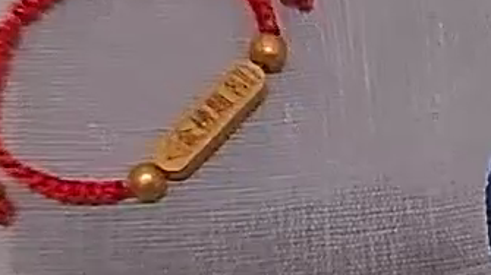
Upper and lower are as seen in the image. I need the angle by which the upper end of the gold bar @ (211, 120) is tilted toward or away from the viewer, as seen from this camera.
Away by 13°
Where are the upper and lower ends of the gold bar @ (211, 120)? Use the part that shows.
(260, 69) and (161, 170)
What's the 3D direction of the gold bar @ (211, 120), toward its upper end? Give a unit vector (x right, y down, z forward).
[0.67, -0.71, 0.24]
